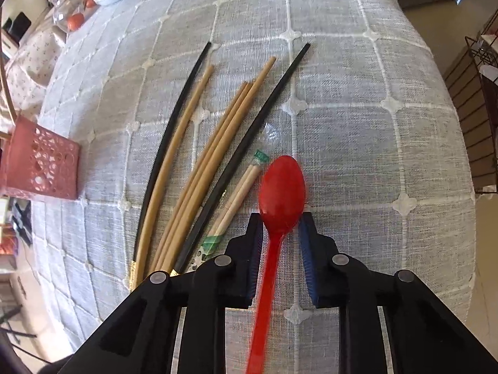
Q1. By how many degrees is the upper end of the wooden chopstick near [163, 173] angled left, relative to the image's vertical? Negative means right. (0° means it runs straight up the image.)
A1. -19

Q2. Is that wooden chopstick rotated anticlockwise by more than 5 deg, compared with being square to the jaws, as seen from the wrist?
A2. No.

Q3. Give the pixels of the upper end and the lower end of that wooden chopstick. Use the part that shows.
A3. [212, 65] and [136, 288]

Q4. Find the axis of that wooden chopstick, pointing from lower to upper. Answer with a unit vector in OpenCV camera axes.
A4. (0.32, -0.95, 0.04)

